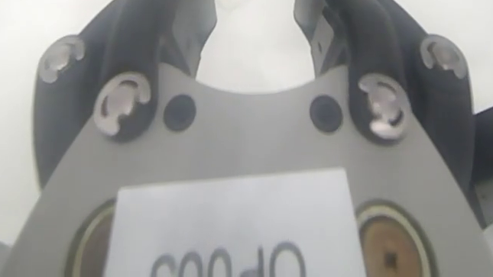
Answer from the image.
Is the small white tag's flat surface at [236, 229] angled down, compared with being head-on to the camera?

no

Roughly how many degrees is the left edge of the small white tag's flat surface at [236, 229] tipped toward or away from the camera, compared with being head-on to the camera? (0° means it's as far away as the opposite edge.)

2 degrees away

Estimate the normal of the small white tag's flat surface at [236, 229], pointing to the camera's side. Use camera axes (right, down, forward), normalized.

x=-0.02, y=-0.38, z=-0.92

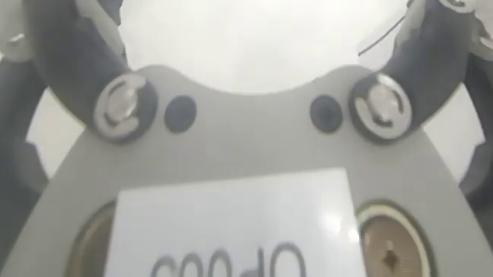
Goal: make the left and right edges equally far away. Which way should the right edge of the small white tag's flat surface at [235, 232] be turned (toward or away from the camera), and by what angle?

turn it 3 degrees away from the camera

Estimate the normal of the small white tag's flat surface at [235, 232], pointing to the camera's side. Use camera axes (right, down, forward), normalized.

x=-0.03, y=-0.28, z=-0.96

